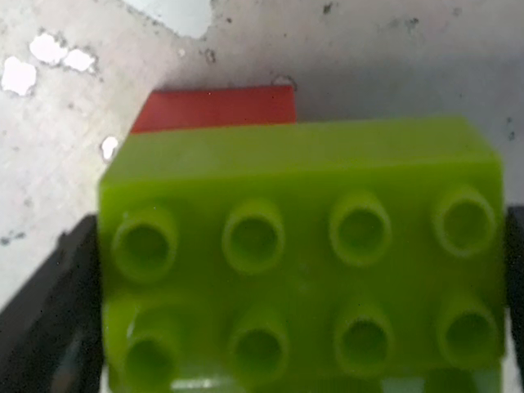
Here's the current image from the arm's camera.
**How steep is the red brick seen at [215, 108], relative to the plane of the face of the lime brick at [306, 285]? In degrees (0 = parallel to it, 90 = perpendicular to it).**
3°

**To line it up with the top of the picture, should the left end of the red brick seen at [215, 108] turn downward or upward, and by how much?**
turn it 4° up

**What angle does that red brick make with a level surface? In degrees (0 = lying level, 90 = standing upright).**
4°

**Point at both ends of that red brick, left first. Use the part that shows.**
[131, 114] and [296, 103]

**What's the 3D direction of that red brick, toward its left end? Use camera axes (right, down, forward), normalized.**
(-1.00, 0.07, -0.05)

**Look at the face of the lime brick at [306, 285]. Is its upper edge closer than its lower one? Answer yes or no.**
yes

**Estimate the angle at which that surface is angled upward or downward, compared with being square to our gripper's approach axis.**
29° up

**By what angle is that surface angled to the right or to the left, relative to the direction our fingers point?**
4° right

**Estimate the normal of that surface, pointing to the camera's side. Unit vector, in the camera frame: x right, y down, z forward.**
(0.01, 0.38, -0.93)

